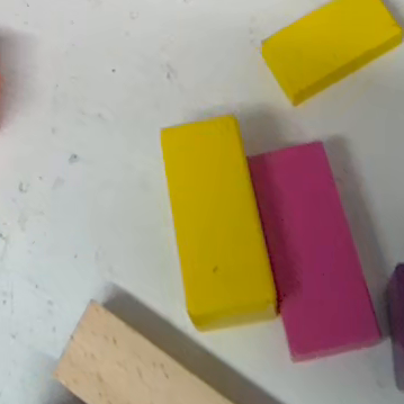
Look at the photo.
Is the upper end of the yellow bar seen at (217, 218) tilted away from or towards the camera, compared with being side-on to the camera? away
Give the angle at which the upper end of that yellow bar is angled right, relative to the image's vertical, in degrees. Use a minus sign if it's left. -9
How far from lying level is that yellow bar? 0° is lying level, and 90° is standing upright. 0 deg
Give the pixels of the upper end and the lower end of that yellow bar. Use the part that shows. (202, 120) and (234, 325)
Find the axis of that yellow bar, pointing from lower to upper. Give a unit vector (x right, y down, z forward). (-0.14, -0.95, 0.29)
